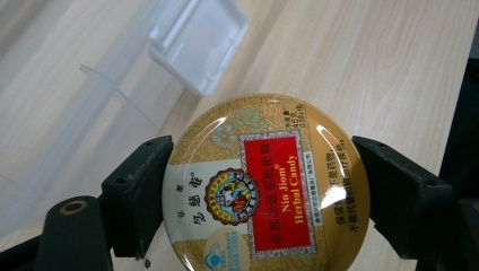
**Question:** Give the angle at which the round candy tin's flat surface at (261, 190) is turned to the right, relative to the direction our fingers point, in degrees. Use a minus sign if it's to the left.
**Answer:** 0

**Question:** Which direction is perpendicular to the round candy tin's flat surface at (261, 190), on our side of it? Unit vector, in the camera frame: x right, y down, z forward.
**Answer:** (-0.01, -0.15, -0.99)

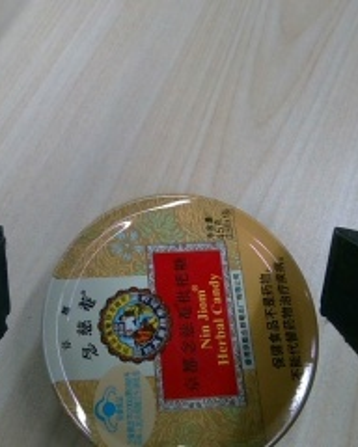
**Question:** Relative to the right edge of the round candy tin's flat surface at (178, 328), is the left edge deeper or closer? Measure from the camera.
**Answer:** closer

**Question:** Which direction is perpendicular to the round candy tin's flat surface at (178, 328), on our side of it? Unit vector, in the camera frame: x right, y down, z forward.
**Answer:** (0.15, -0.32, -0.94)

